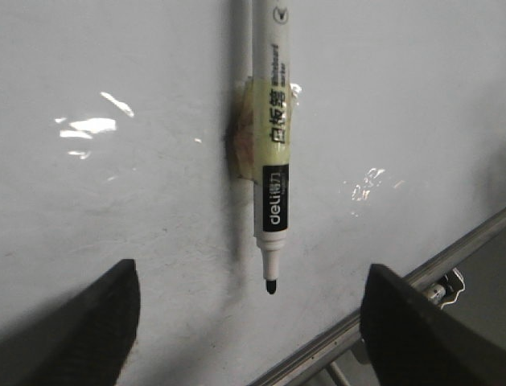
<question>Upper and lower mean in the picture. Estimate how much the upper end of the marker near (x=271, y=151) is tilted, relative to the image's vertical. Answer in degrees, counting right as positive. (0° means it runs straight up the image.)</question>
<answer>0</answer>
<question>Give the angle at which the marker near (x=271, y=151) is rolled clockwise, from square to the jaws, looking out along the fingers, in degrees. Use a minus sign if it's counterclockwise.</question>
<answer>-3</answer>
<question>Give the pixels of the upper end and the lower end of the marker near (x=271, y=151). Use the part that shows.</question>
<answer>(x=271, y=0) and (x=272, y=293)</answer>
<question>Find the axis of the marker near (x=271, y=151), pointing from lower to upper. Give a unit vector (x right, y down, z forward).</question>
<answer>[-0.01, -0.98, -0.22]</answer>
